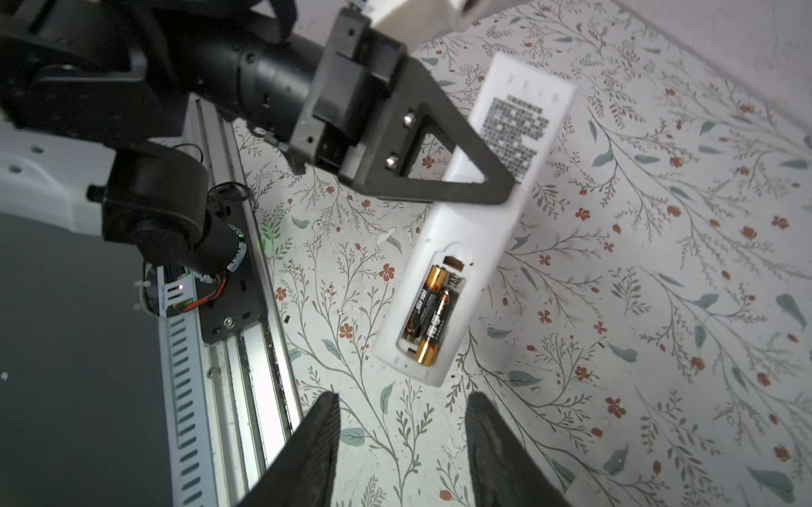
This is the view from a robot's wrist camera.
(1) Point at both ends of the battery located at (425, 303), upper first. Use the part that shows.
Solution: (441, 267) and (408, 340)
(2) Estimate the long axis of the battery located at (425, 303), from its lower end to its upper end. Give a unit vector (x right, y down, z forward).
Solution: (0.41, -0.90, -0.18)
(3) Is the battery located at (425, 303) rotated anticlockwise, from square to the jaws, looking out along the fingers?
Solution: No
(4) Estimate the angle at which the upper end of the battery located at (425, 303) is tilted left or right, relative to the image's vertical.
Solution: 24° right
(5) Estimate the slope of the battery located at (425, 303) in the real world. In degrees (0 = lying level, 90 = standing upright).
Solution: 30°
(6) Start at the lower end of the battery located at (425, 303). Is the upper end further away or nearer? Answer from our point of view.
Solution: Nearer
